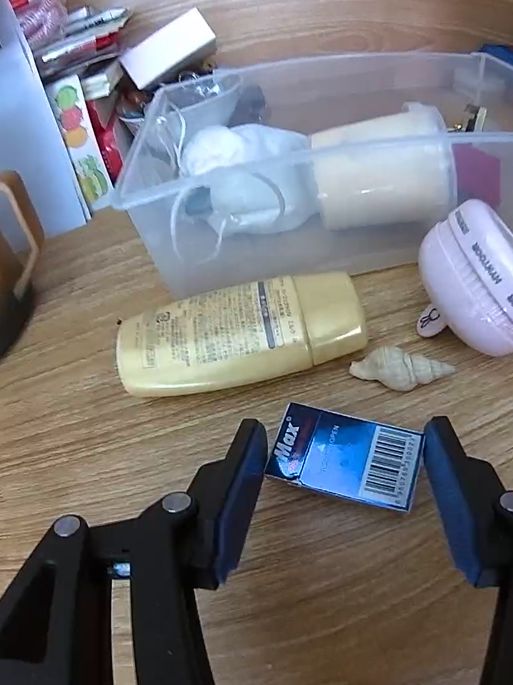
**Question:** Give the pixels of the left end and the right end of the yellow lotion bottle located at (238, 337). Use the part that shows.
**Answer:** (117, 373) and (361, 302)

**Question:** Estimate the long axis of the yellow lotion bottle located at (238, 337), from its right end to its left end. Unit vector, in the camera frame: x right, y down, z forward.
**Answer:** (-0.96, 0.28, 0.05)

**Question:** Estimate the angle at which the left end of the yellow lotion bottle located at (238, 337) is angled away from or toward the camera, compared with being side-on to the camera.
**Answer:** Away by 6°

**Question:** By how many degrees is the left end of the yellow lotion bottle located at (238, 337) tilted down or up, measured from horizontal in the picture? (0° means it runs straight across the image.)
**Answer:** Down by 16°

